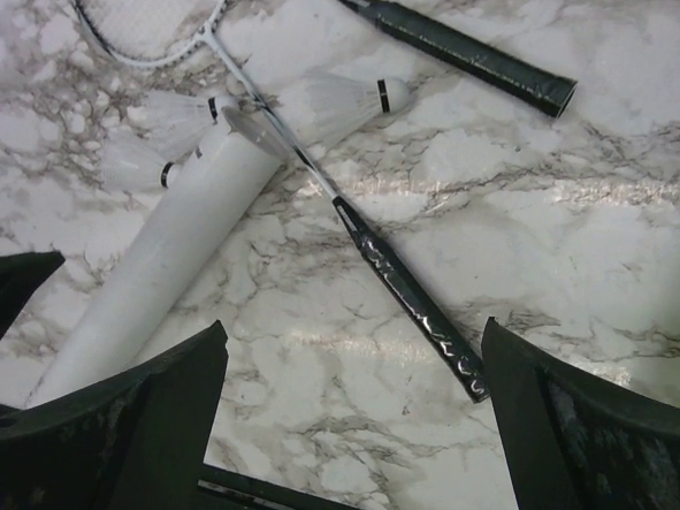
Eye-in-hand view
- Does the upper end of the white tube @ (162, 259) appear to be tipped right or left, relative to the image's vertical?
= right
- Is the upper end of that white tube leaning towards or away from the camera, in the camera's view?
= towards
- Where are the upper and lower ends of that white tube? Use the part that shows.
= (259, 125) and (49, 416)
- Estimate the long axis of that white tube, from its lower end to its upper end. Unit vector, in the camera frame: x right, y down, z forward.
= x=0.63, y=-0.70, z=-0.33
